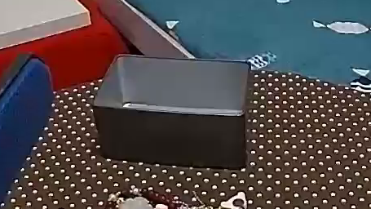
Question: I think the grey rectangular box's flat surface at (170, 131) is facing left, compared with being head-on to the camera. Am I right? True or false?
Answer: True

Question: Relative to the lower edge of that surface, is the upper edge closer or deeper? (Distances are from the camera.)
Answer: Closer

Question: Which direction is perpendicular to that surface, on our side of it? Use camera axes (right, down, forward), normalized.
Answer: [-0.17, 0.59, -0.79]

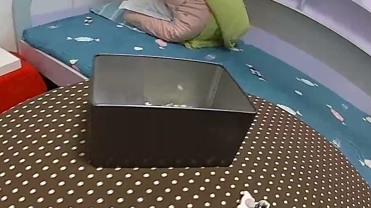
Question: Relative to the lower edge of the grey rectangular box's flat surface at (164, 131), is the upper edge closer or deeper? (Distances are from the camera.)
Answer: Closer

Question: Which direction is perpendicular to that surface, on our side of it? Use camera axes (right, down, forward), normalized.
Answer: [0.24, 0.58, -0.77]

